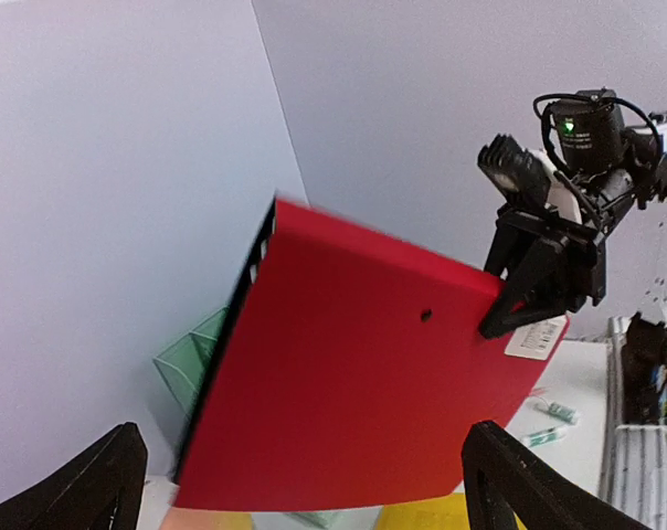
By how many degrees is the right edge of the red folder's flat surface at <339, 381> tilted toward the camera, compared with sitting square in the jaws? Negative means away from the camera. -17
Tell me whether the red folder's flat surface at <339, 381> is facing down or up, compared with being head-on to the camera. Down.
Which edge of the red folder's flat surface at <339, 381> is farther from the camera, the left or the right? Right.
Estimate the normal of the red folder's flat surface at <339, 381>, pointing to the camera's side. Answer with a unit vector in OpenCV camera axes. x=0.35, y=0.39, z=-0.85
